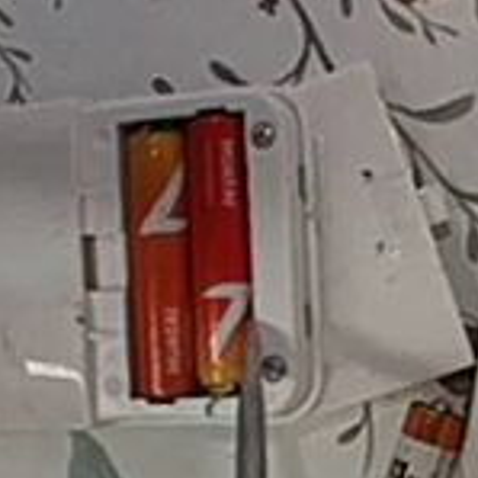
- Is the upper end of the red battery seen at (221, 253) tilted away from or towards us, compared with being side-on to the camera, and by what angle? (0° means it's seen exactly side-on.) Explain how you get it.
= Ends: upper (216, 113); lower (225, 392)
Axis, lower to upper (right, down, forward): x=-0.03, y=-1.00, z=0.03
Result: 1 deg away
